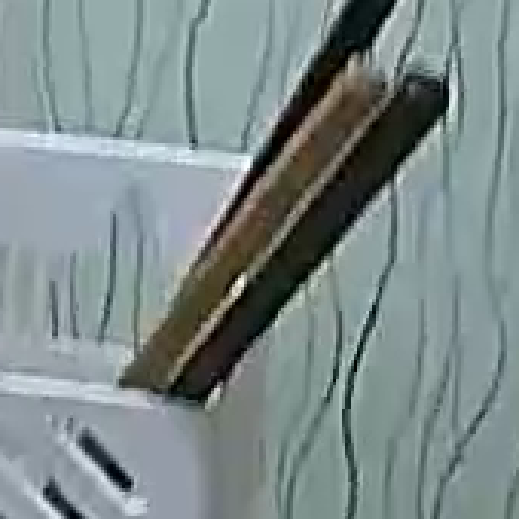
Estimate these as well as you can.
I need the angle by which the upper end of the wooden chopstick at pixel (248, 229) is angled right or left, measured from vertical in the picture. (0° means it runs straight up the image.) 37° right
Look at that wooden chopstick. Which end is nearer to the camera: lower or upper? The upper end
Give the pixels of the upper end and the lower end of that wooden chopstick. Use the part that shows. (367, 71) and (127, 387)
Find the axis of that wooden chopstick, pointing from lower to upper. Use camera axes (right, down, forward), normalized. x=0.45, y=-0.56, z=-0.70
